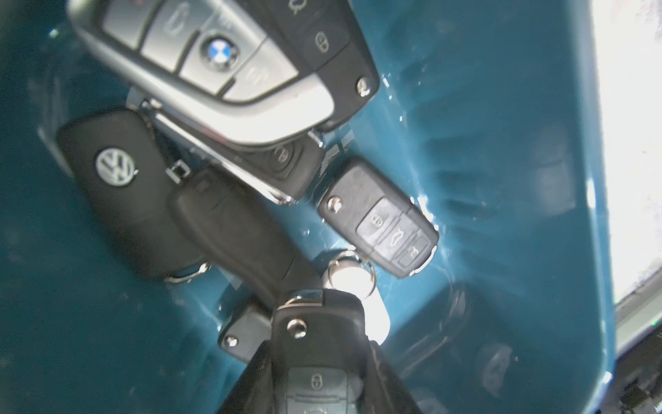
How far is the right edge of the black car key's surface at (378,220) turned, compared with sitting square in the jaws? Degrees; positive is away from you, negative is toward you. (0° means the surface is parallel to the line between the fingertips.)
6

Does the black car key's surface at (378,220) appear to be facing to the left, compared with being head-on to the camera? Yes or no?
no

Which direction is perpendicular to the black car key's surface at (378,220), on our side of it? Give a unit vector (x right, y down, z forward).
[0.13, 0.22, -0.97]

